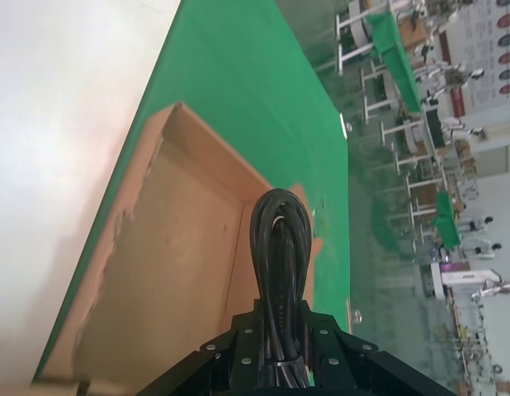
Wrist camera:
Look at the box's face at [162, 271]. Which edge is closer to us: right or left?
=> Left.
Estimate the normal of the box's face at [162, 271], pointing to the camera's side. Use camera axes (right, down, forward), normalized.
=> (0.82, -0.20, -0.53)
